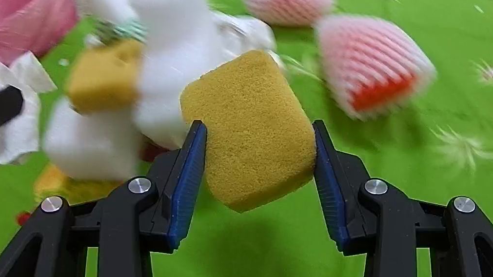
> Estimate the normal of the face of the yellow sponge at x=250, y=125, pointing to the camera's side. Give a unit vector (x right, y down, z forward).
[-0.27, -0.41, -0.87]
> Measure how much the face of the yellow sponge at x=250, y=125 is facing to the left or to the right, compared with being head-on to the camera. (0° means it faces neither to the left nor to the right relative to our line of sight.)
17 degrees to the left.
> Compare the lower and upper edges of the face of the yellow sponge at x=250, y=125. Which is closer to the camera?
The lower edge.
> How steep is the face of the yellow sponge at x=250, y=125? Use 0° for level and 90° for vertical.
14 degrees.
